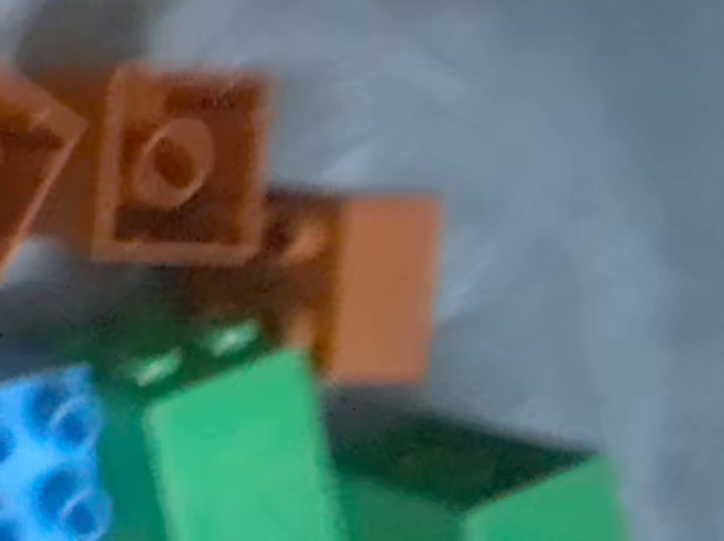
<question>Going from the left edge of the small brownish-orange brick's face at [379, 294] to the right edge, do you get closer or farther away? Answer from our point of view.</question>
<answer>farther away</answer>
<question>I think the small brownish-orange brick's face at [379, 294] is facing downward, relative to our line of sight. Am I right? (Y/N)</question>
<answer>Y</answer>
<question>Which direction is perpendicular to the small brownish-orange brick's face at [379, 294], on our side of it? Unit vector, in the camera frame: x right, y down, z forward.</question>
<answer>x=0.76, y=0.12, z=-0.64</answer>
